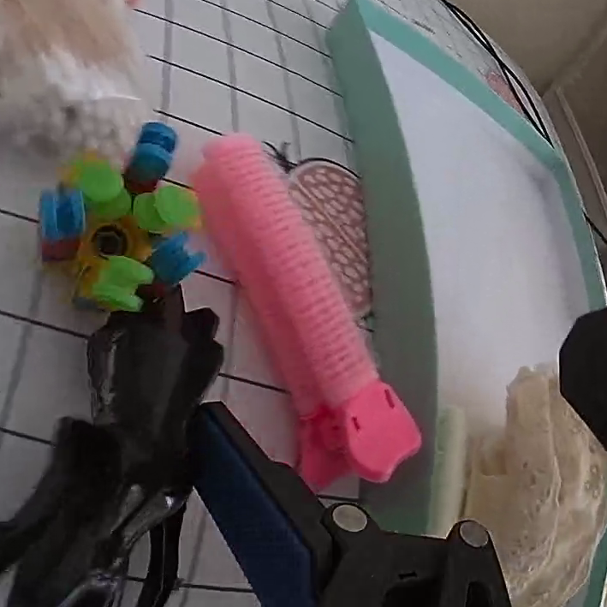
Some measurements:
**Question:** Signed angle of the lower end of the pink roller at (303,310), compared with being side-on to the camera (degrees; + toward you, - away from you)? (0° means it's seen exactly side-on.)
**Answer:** 4

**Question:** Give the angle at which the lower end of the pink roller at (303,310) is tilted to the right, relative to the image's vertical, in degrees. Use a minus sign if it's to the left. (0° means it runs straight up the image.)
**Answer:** 24

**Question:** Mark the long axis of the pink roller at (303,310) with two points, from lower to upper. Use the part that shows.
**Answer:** (367,489) and (214,141)

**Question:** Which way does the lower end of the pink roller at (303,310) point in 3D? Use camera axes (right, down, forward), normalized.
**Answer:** [0.45, 0.89, -0.07]

